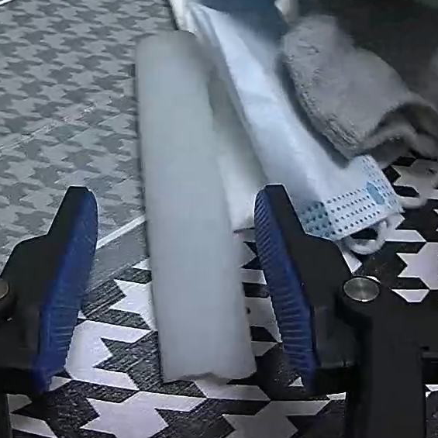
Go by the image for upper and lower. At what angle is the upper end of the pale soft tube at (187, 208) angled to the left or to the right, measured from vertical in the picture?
left by 7°
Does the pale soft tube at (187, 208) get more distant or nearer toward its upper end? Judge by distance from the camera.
more distant
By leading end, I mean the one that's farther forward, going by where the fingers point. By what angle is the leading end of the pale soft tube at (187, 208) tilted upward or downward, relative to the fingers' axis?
up by 40°
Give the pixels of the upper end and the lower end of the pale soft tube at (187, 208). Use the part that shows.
(166, 33) and (208, 382)
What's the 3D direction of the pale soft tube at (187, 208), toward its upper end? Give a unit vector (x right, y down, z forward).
(-0.14, -0.95, 0.28)
